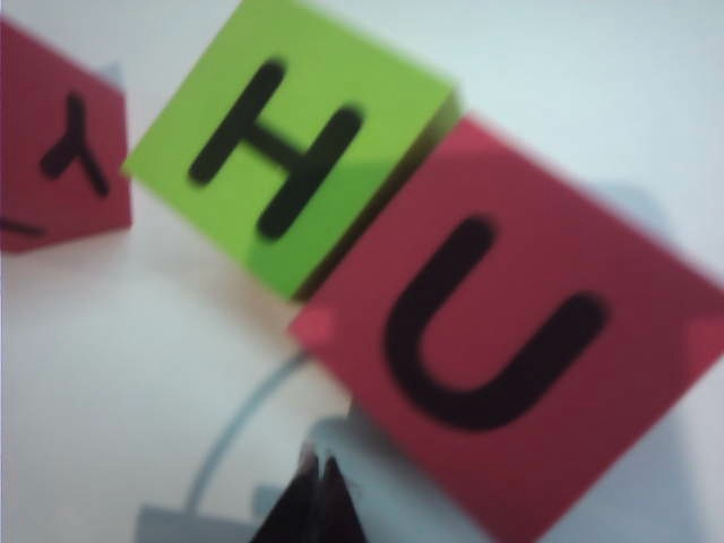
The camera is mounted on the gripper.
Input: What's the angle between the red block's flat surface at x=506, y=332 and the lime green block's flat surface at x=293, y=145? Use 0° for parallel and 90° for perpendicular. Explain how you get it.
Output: Normal (right, down, forward): (-0.29, -0.14, -0.95)
Other normal: (-0.31, -0.17, -0.94)
Result: 2°
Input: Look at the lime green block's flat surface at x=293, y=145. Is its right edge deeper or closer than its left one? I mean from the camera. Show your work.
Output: Normal (right, down, forward): (-0.31, -0.17, -0.94)
Result: Closer
